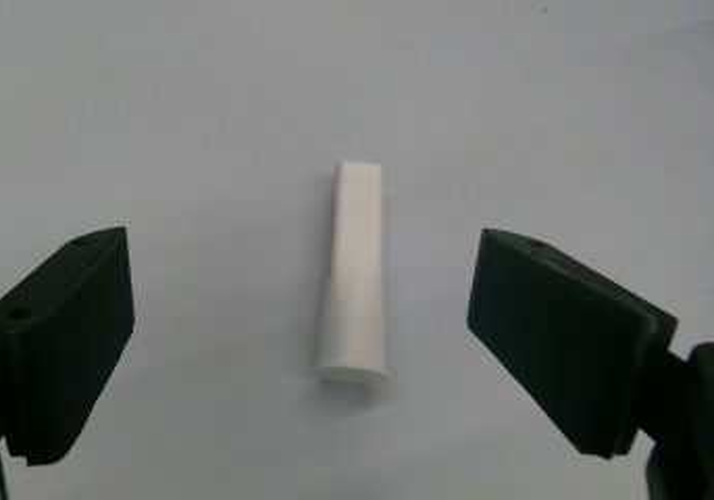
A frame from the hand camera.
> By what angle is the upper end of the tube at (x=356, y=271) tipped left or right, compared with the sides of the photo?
2 degrees right
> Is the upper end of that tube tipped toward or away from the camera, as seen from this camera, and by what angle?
30 degrees away
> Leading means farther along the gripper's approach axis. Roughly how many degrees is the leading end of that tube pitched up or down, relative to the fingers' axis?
42 degrees up
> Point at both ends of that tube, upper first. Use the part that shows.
(x=359, y=161) and (x=353, y=384)
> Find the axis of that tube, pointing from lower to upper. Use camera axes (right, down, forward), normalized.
[0.02, -0.86, 0.51]
